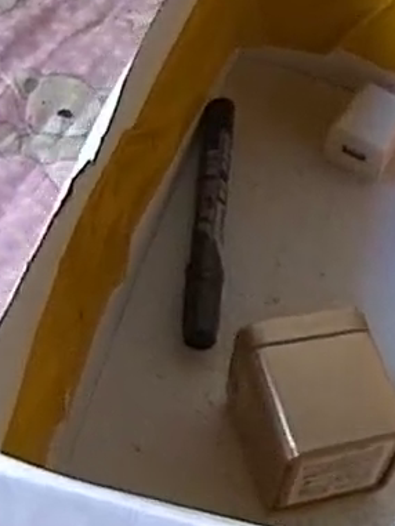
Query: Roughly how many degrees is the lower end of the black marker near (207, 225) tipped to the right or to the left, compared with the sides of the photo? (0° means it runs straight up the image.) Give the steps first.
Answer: Ends: lower (199, 351); upper (220, 99)
Result: To the left by 5 deg.
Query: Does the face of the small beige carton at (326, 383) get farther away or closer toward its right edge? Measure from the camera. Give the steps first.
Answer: Normal (right, down, forward): (0.10, -0.61, -0.78)
Result: Farther away.
